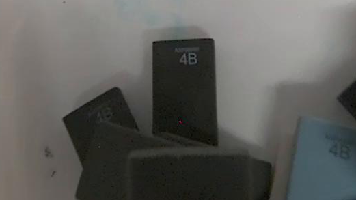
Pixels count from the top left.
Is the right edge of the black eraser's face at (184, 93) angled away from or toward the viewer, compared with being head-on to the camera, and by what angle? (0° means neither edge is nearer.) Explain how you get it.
Normal (right, down, forward): x=-0.12, y=-0.07, z=-0.99
Result: Toward the viewer by 6 degrees
